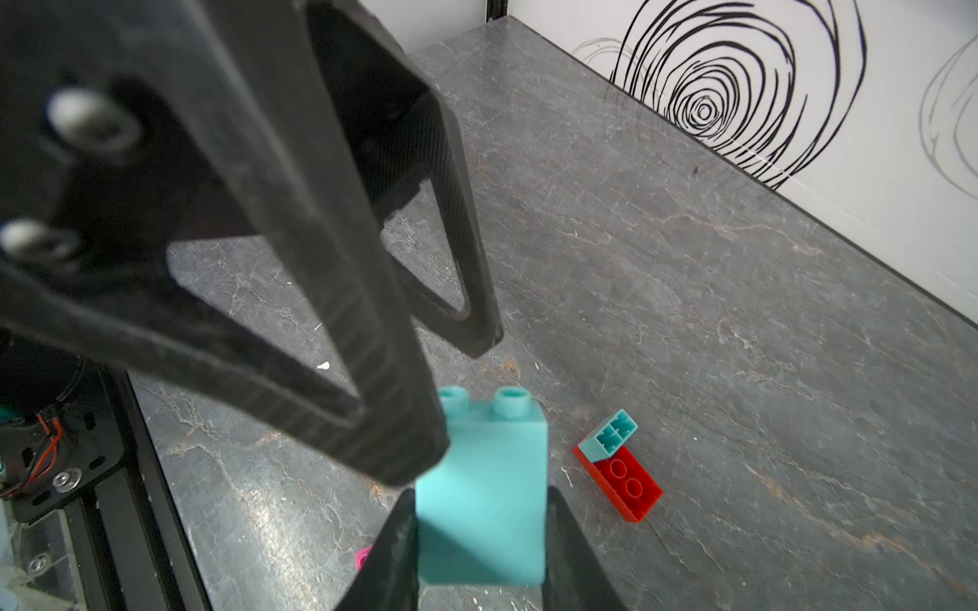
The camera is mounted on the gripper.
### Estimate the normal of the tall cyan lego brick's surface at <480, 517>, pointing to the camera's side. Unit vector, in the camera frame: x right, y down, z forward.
x=0.03, y=0.11, z=-0.99

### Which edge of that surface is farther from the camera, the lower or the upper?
the lower edge

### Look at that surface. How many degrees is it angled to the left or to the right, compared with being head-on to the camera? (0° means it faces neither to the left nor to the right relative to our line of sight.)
0°

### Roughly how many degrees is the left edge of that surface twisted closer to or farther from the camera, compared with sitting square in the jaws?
0°

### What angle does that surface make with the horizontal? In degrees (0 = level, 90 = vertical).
35°

